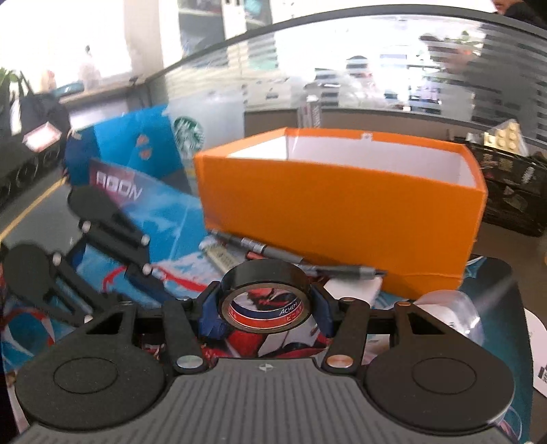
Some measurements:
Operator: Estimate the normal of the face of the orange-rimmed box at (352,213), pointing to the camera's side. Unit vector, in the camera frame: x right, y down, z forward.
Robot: x=-0.58, y=0.40, z=-0.71
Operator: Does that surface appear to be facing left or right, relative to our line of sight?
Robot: left
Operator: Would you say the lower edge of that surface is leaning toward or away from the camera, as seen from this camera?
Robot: away
